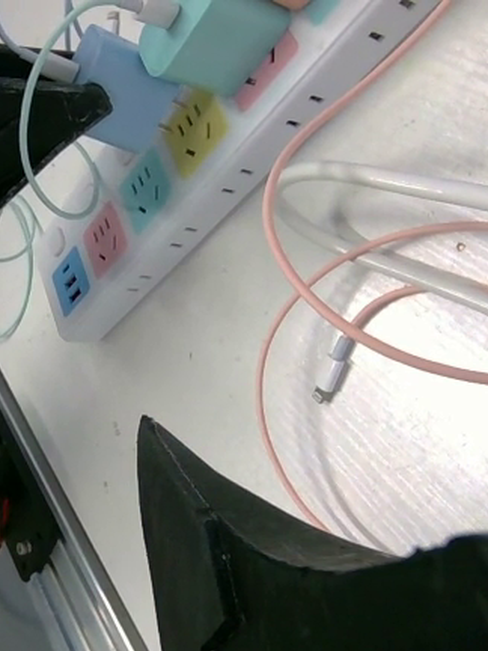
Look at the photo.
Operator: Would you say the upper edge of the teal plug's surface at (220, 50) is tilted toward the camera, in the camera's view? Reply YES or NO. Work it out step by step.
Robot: Normal (right, down, forward): x=0.34, y=0.86, z=-0.39
Result: YES
